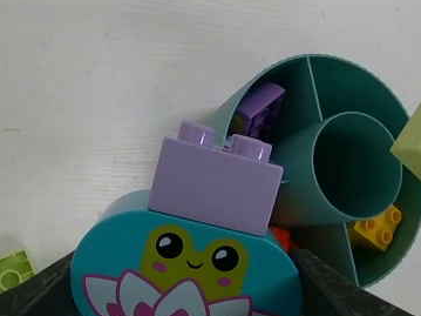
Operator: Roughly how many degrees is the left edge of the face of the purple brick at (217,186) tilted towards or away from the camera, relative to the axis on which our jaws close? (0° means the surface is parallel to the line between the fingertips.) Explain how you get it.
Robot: Normal (right, down, forward): [0.05, 0.11, -0.99]
Line between the fingertips: [1.00, -0.01, 0.00]
Result: towards by 3 degrees
